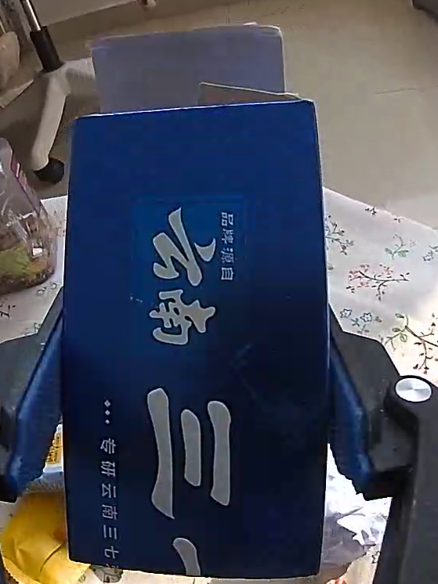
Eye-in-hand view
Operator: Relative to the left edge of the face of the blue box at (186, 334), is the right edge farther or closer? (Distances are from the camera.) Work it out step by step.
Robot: Normal (right, down, forward): x=-0.08, y=-0.06, z=-0.99
Result: closer
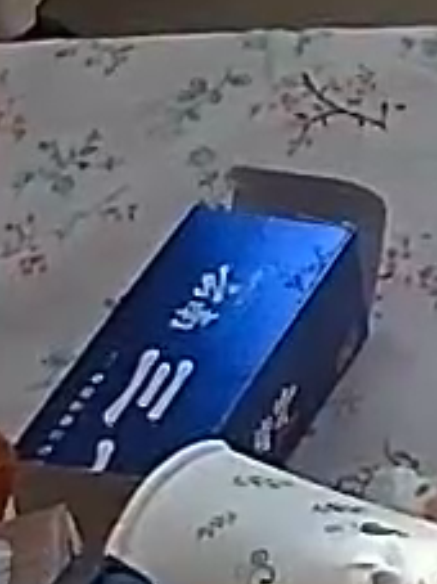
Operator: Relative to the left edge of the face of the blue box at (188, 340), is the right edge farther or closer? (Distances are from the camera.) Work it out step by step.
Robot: Normal (right, down, forward): x=-0.27, y=-0.77, z=-0.58
Result: closer
